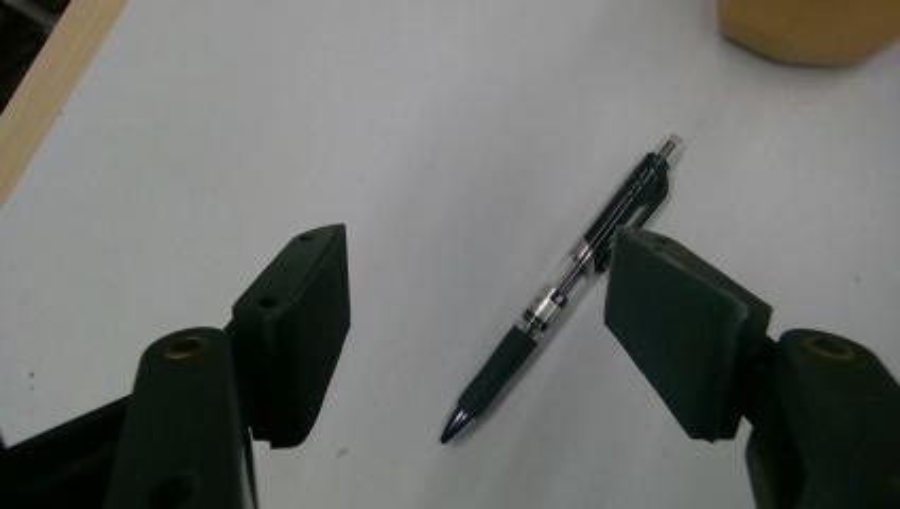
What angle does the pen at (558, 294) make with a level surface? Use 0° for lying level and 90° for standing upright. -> 1°
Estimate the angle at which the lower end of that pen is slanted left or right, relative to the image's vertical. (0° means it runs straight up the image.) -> 39° left
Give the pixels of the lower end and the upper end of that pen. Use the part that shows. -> (440, 440) and (681, 140)
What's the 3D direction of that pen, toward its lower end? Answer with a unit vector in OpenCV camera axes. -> [-0.63, 0.78, -0.01]
